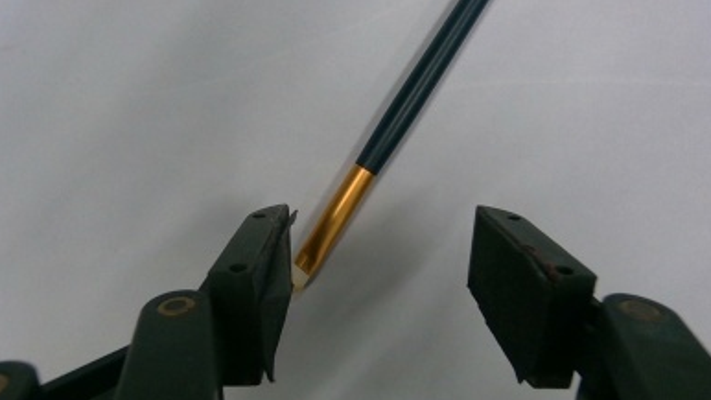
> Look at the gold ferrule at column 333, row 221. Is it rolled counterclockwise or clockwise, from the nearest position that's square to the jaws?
Clockwise
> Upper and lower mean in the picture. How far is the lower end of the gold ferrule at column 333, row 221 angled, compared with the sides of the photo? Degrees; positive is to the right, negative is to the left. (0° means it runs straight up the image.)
-31
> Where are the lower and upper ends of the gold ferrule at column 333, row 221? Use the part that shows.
column 302, row 272 and column 364, row 169
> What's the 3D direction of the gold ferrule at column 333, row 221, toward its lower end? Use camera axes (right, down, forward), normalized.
[-0.52, 0.86, 0.04]
